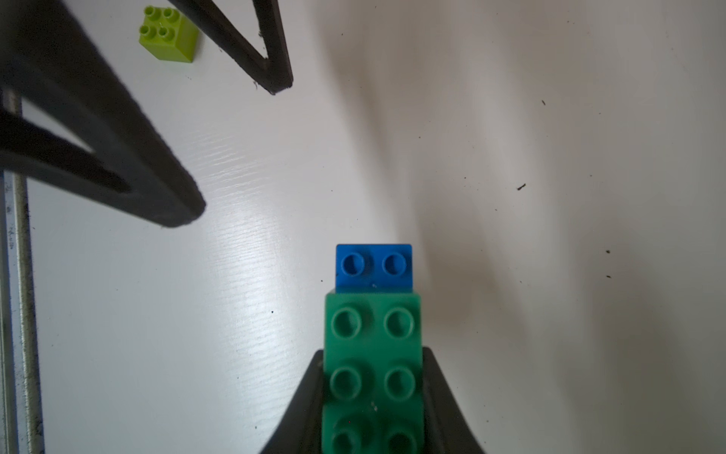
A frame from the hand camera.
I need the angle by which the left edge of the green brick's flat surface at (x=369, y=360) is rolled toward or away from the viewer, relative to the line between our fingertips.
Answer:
Away by 2°
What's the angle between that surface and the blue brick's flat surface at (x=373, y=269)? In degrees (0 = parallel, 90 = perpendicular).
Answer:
3°
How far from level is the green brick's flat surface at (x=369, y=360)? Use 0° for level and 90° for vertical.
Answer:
4°
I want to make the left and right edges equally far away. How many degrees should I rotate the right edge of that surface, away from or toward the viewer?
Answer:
Turn it away from the viewer by 1°
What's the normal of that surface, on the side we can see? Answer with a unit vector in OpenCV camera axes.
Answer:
(-0.04, -0.16, -0.99)
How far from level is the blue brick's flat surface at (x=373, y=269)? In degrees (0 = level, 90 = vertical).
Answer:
1°
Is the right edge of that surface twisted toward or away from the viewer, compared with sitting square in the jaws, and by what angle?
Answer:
Toward by 2°
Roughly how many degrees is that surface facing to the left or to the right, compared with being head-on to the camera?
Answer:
0°
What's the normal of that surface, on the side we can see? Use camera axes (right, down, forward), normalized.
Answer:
(-0.05, -0.11, -0.99)
